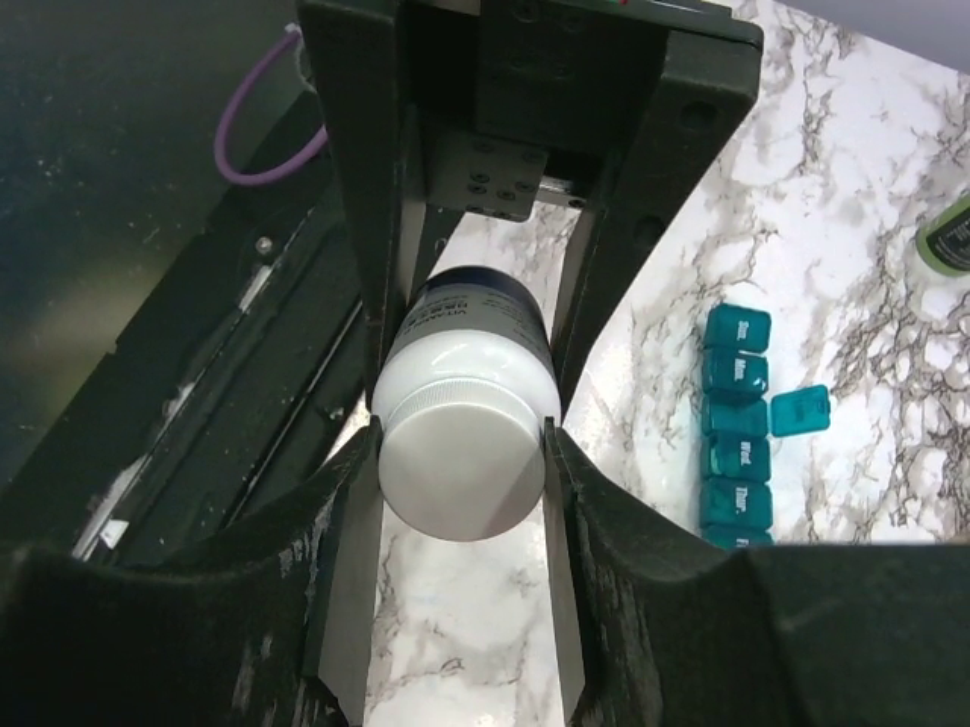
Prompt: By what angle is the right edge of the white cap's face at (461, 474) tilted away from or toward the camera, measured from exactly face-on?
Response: 1° away

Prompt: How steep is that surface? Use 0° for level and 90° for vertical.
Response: 40°

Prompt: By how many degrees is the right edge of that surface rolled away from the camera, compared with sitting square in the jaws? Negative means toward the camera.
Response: 3

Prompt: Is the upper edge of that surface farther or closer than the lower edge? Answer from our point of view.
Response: Closer

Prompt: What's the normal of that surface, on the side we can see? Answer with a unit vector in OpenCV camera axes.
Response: x=0.06, y=0.35, z=-0.94

